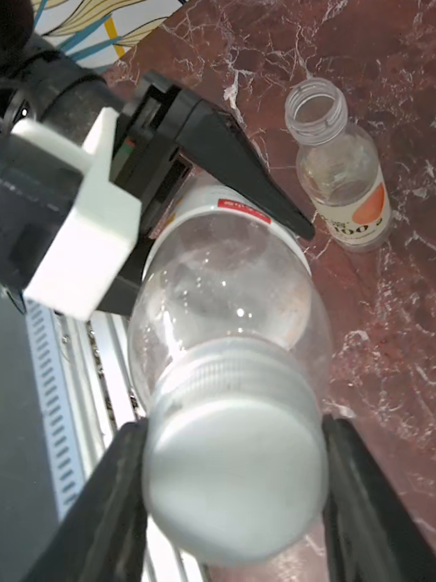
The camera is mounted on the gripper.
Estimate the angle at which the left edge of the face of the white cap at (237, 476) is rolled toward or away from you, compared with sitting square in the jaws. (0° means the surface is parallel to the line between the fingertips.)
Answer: toward me by 1°
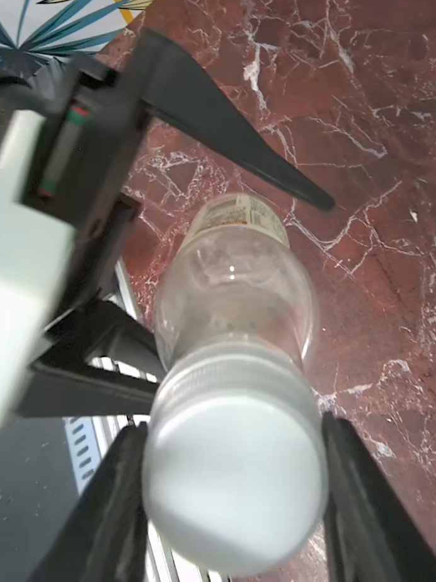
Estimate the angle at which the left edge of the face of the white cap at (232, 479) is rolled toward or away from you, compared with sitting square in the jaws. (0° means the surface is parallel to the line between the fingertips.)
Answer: 0°
